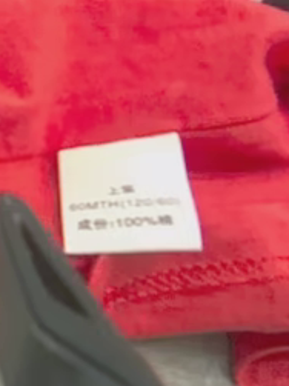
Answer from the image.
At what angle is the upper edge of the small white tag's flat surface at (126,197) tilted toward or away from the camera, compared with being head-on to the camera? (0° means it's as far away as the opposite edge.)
away by 40 degrees
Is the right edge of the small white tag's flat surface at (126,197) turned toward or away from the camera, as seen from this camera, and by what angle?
away by 2 degrees
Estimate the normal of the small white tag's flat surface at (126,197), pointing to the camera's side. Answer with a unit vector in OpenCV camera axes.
[0.04, -0.65, -0.76]
